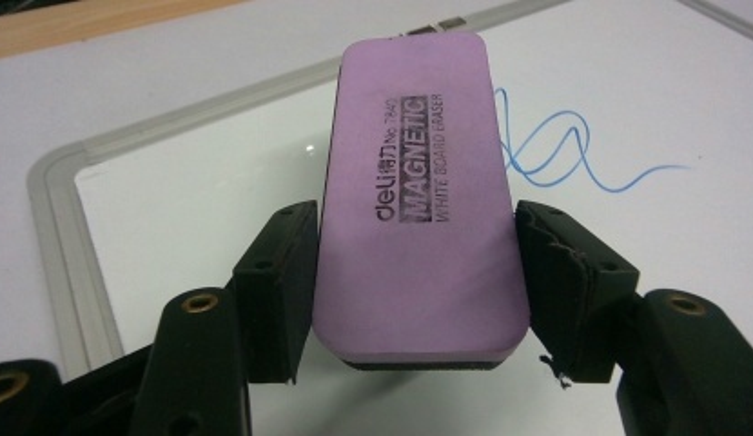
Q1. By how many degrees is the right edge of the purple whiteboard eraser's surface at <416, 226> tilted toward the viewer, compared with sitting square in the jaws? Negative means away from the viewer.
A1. 4

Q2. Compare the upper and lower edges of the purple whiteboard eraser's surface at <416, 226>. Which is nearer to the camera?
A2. lower

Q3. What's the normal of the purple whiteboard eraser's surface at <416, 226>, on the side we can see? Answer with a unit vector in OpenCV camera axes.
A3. (-0.07, -0.47, -0.88)

